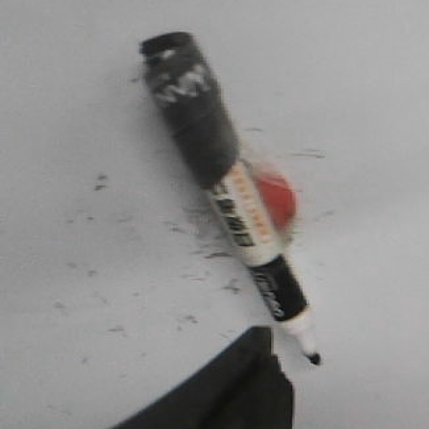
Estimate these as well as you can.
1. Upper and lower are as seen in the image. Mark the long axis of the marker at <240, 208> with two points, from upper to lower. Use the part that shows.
<156, 37> and <316, 365>
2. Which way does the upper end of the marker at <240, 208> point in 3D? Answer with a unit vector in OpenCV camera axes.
x=-0.39, y=-0.80, z=-0.45
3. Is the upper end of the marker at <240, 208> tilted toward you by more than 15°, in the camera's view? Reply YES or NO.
YES
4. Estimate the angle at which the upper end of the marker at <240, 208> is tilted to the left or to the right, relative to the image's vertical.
to the left by 26°
